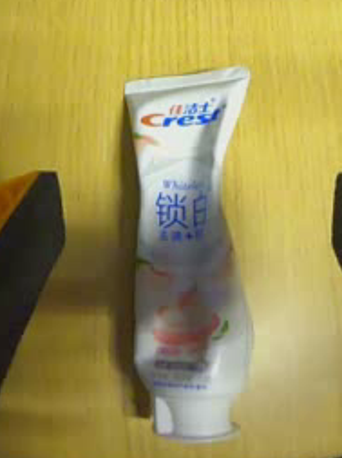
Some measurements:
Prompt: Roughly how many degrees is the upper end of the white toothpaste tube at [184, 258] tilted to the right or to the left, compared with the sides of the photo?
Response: to the left by 3 deg

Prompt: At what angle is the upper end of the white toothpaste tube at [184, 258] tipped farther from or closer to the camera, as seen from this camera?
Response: farther from the camera by 3 deg

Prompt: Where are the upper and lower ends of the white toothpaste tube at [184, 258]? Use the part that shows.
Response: [176, 68] and [197, 441]

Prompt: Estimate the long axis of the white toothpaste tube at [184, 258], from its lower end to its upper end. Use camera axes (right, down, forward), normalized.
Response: [-0.03, -0.99, 0.11]

